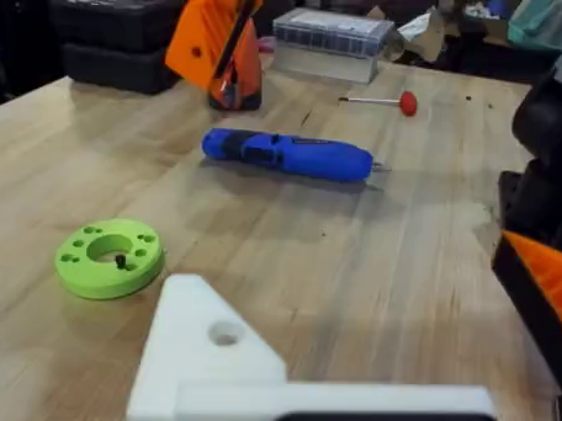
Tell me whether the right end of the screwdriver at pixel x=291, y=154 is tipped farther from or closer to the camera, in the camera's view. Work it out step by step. Ends: right x=379, y=168; left x=201, y=139
Axis, left to right (right, down, forward): (0.96, 0.18, -0.22)
Result: closer
